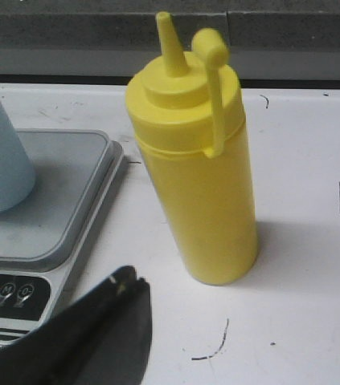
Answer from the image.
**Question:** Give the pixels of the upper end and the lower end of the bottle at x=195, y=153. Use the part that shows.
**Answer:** x=163, y=11 and x=225, y=283

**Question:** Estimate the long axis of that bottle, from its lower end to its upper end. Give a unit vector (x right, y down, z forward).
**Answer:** [-0.21, -0.67, -0.71]

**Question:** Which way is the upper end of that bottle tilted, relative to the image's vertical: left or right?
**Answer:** left

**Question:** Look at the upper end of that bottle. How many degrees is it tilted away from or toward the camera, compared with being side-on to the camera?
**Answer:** toward the camera by 46 deg

